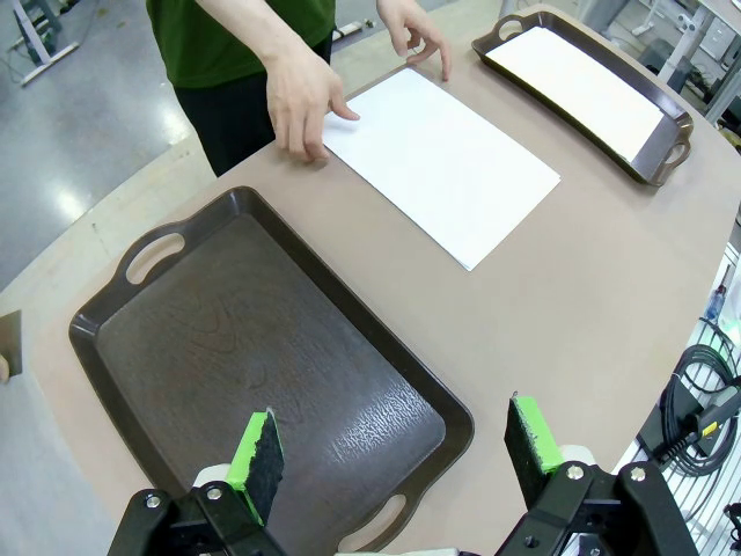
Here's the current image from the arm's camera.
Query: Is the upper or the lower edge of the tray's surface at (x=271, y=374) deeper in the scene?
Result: the upper edge
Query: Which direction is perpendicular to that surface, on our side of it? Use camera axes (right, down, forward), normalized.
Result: (0.05, -0.40, -0.92)
